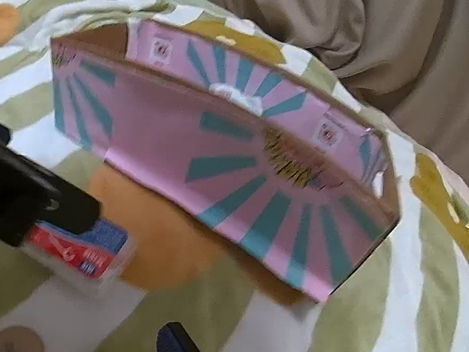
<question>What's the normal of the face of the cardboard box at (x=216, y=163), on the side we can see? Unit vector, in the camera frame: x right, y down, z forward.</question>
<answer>[-0.38, 0.41, -0.83]</answer>
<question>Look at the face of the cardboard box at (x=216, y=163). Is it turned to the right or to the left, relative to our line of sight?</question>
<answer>Left</answer>
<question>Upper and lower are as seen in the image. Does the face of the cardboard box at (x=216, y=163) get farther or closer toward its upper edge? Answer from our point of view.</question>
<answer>Closer</answer>
